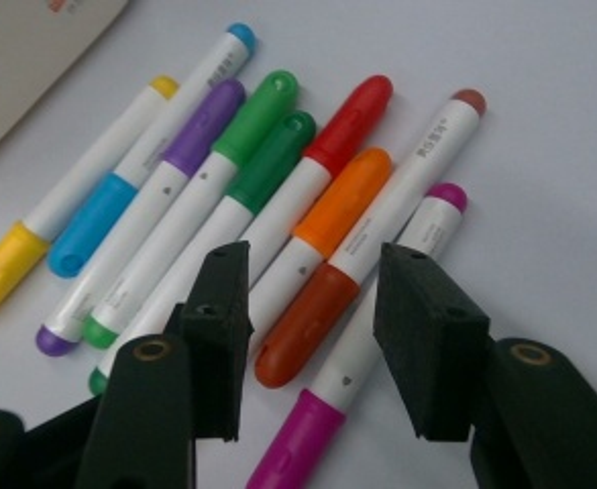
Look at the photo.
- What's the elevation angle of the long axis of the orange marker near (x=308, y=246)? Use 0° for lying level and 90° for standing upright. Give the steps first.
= Ends: upper (x=381, y=149); lower (x=238, y=341)
Axis, lower to upper (right, down, forward): x=0.59, y=-0.79, z=0.16
Up: x=-0.12, y=-0.28, z=-0.95
Result: 0°.
